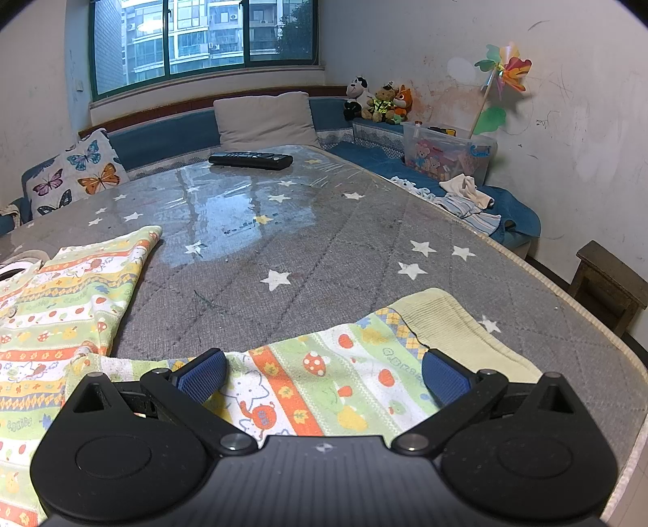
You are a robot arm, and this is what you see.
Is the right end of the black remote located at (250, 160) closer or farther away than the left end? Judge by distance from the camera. closer
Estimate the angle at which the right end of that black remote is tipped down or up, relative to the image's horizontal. down by 4 degrees
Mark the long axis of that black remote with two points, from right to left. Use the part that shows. (292, 163) and (208, 157)
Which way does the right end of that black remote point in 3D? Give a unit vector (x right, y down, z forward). x=0.88, y=0.26, z=-0.39
